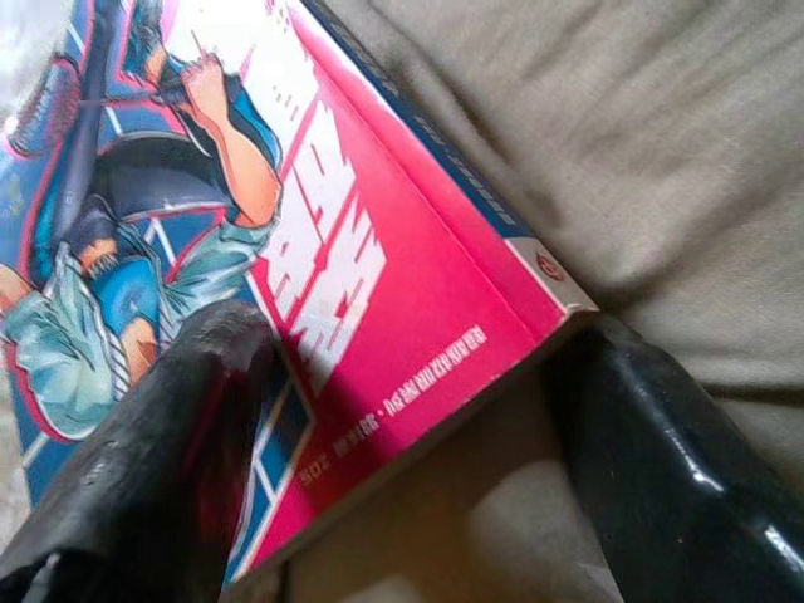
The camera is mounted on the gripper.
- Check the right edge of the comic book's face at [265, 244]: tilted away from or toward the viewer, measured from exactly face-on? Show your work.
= Normal (right, down, forward): (-0.53, -0.14, -0.83)
Result: toward
